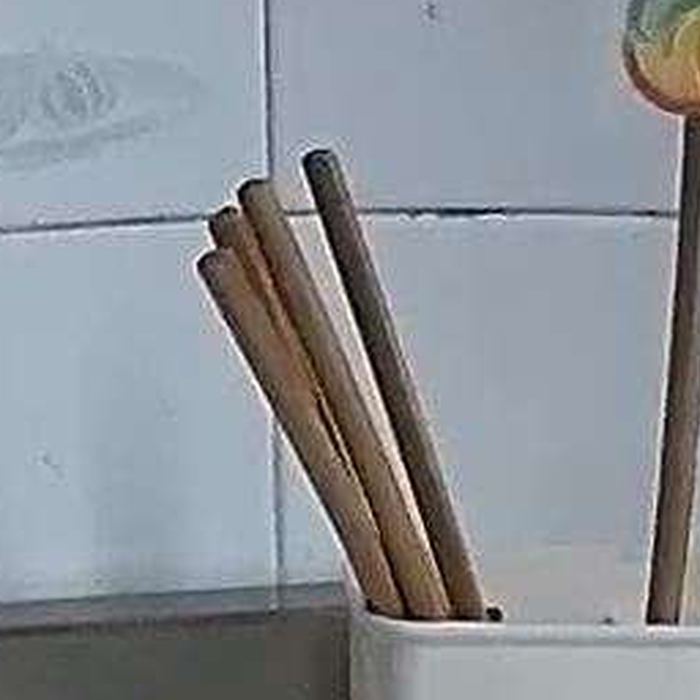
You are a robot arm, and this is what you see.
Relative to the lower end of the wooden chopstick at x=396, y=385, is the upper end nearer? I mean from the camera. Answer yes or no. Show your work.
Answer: Ends: upper x=317, y=150; lower x=472, y=622
Axis, lower to upper (right, down, forward): [-0.31, -0.94, -0.13]
Result: yes
